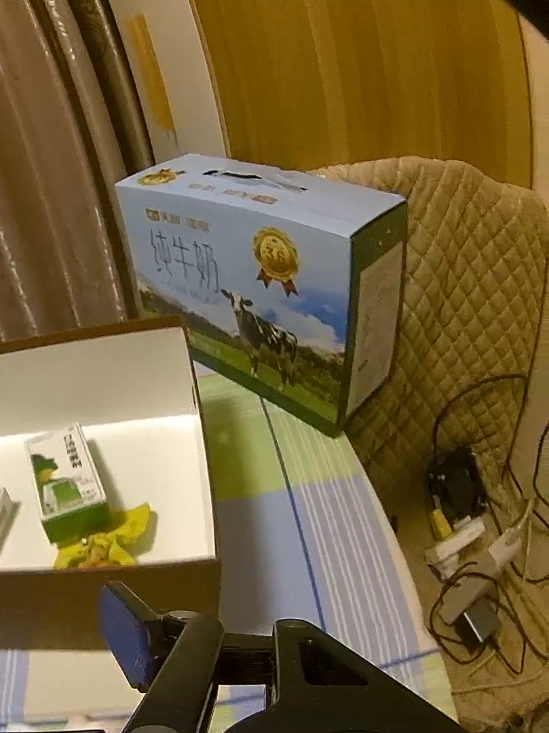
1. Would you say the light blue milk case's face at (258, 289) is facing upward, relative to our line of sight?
no
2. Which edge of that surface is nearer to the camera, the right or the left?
right
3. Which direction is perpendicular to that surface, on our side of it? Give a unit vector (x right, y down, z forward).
(-0.61, 0.46, -0.65)
